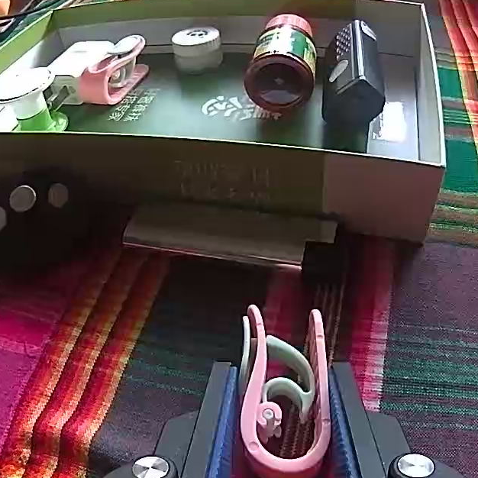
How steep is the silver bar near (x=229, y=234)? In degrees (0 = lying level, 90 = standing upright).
1 deg.
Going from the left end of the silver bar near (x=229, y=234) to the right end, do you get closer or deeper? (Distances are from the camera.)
Closer.
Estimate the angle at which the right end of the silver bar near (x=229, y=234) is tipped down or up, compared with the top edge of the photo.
7 deg down.
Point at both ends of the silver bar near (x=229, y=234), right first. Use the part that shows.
(x=334, y=248) and (x=124, y=221)
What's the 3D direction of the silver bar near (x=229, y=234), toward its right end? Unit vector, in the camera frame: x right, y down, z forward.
x=0.96, y=0.13, z=-0.27
